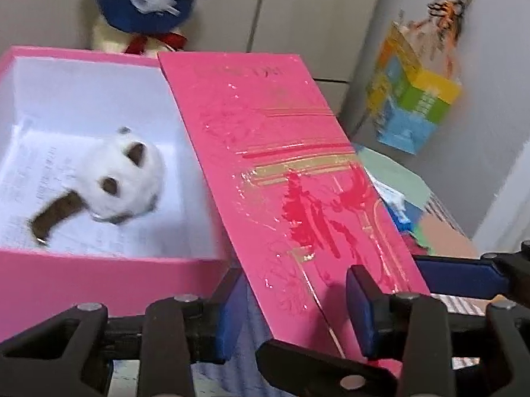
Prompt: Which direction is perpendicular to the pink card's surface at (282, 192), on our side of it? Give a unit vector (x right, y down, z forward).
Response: [0.40, -0.49, -0.78]

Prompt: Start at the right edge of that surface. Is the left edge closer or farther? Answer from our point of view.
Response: closer

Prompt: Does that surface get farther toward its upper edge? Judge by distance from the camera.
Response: yes

